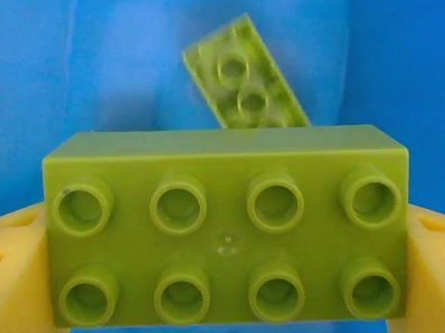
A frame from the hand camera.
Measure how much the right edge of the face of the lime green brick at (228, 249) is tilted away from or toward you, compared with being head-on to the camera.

Away by 1 degree.

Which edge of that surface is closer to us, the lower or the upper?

Upper.

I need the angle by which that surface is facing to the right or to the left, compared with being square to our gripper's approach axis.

Right by 1 degree.

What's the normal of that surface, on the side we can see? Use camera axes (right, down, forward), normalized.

x=0.00, y=0.28, z=-0.96

